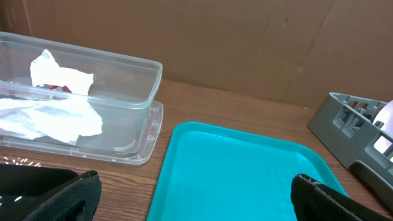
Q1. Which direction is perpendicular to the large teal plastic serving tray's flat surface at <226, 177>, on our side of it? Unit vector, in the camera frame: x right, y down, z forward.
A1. [0.21, -0.84, -0.51]

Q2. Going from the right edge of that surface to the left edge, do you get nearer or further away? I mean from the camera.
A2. Nearer

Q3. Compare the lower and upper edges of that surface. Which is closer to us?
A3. The lower edge

